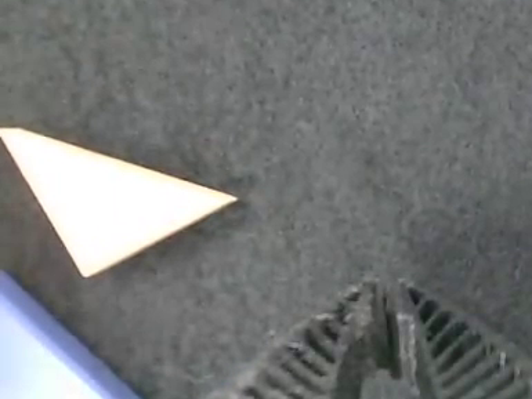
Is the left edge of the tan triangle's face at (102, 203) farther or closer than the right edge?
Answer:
farther
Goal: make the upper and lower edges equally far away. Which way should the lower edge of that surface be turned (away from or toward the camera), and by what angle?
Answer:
turn it toward the camera by 2 deg
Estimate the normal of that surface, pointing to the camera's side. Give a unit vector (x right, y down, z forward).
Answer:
(-0.25, 0.03, -0.97)
